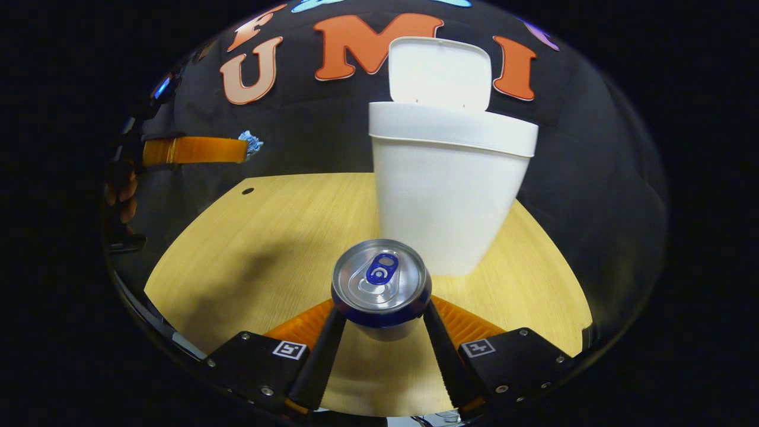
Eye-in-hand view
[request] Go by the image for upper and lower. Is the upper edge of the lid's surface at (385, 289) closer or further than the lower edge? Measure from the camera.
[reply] Further
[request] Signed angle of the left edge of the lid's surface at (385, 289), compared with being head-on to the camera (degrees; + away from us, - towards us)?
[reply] 3
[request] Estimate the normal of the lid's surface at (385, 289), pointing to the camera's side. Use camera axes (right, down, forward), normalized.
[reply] x=-0.08, y=-0.56, z=-0.82
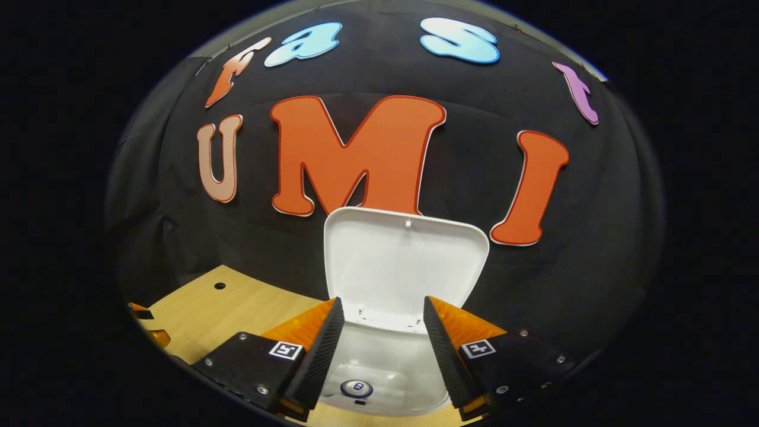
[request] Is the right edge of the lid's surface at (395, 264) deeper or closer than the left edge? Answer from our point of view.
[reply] Closer
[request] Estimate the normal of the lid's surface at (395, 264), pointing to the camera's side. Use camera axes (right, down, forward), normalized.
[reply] x=-0.22, y=0.31, z=-0.93
